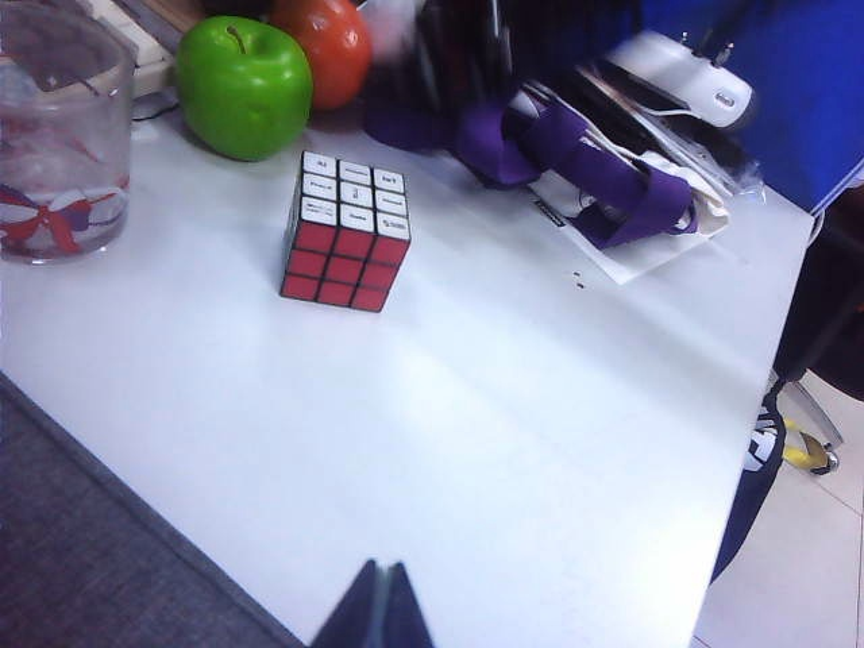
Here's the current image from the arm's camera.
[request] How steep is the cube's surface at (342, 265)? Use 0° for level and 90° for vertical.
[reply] 88°
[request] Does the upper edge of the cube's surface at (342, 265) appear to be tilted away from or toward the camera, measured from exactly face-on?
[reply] toward
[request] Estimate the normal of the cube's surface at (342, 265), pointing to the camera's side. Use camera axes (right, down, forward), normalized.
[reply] (0.08, 0.78, -0.61)
